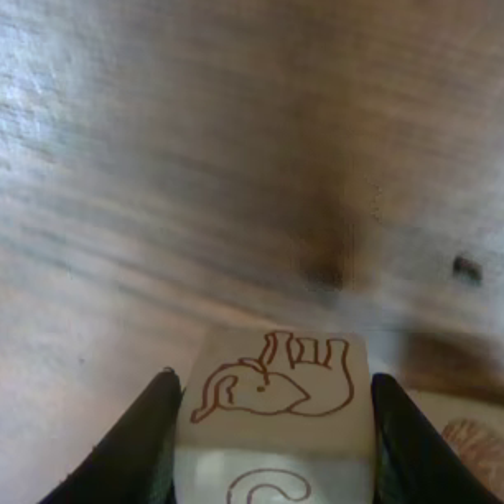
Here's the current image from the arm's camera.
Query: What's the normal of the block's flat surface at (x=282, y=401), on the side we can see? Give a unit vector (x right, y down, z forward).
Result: [-0.02, -0.83, -0.55]
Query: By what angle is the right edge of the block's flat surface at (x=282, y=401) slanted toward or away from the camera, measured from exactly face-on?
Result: 0 deg
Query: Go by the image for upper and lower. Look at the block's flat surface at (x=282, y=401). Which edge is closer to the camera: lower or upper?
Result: lower
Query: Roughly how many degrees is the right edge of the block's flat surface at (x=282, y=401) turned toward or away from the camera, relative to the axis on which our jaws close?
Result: 0 deg
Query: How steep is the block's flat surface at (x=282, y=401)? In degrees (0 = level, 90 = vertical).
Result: 78 deg
